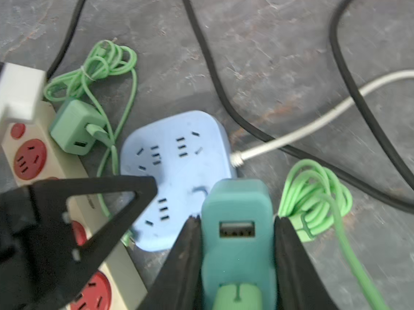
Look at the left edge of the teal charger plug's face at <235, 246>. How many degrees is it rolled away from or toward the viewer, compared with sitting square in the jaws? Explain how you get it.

Normal (right, down, forward): (-0.11, 0.06, -0.99)
Line between the fingertips: (0.99, 0.02, -0.12)
Result: toward the viewer by 1°

